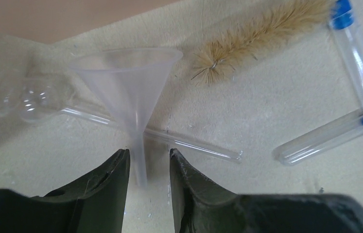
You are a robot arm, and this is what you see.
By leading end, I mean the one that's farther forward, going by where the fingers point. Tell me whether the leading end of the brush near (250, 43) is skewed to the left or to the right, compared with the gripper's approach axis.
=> to the right
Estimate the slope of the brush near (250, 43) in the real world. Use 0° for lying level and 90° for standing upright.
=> 0°
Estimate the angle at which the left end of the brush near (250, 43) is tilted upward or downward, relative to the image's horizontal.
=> 26° downward
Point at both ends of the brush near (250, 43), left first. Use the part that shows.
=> (189, 73) and (334, 1)
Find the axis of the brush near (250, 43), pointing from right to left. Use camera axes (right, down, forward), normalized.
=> (-0.90, 0.43, -0.01)
